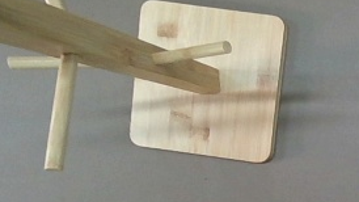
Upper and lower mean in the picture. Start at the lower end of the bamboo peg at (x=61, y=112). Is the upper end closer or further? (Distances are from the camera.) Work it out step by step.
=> Ends: upper (x=70, y=53); lower (x=53, y=170)
Axis, lower to upper (right, down, forward): x=0.11, y=-0.91, z=0.41
Result: further
